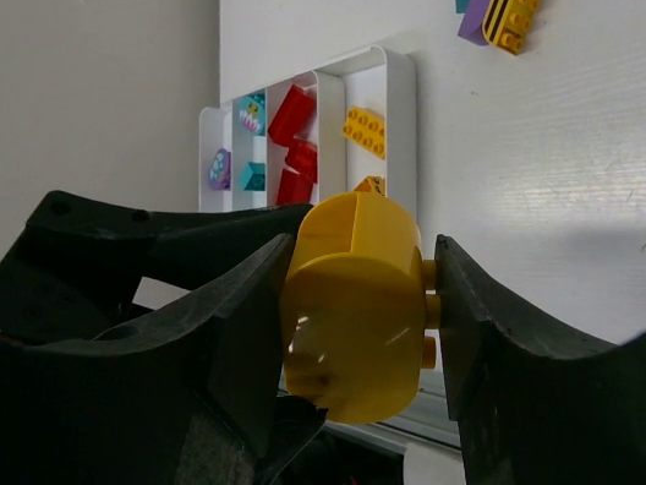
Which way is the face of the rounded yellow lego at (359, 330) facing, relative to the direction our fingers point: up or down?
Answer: Up
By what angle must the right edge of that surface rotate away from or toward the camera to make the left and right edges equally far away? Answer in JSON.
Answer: {"turn": "away", "degrees": 3}
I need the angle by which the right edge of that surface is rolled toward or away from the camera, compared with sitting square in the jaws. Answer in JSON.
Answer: {"direction": "none", "degrees": 0}
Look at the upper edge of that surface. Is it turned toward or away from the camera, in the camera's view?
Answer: Toward
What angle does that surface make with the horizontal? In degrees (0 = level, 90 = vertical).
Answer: 49 degrees
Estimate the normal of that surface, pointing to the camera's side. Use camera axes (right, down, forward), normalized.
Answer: (-0.11, 0.51, -0.85)
